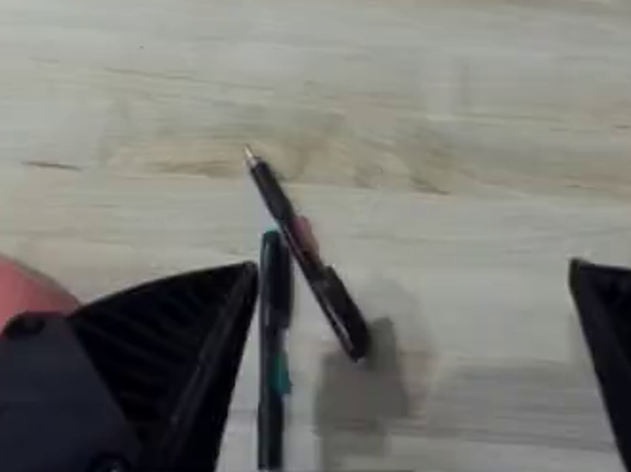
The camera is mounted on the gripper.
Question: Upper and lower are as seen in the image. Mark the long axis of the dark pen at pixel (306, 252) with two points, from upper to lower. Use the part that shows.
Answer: (245, 148) and (367, 356)

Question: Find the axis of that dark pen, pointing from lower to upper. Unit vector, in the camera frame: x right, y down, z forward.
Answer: [-0.49, -0.82, 0.29]

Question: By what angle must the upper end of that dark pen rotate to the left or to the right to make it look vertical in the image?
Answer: turn it 30° right

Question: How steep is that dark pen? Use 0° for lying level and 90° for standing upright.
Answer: 0°

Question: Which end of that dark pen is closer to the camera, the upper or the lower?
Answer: lower

